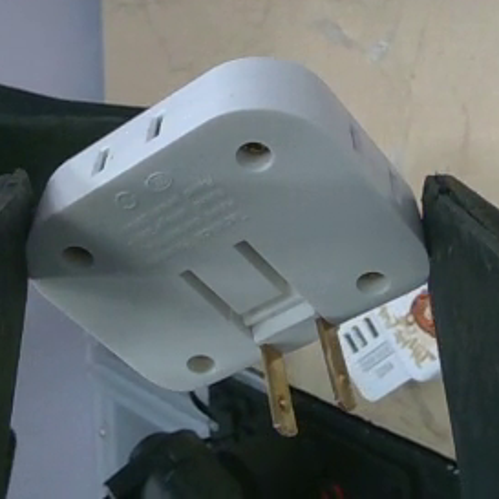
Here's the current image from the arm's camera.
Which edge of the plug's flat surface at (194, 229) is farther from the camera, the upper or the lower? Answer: Lower
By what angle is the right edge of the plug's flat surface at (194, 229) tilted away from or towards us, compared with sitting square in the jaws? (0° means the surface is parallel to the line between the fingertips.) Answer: 0°
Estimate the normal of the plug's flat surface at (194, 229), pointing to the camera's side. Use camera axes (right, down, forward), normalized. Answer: [0.00, 0.74, -0.67]
